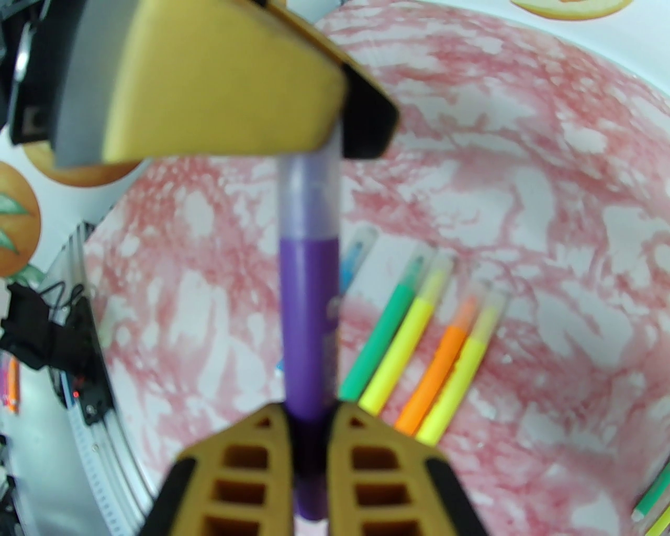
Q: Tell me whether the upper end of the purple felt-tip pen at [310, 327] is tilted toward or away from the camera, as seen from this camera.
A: Toward.
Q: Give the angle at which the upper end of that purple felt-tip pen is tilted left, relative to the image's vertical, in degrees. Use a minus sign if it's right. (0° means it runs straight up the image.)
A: 0
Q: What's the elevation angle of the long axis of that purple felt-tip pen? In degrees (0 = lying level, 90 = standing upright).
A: 33 degrees.
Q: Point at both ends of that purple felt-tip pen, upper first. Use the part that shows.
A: [310, 125] and [310, 520]
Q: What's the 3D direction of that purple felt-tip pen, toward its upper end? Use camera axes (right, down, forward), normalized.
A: (0.01, -0.98, -0.18)
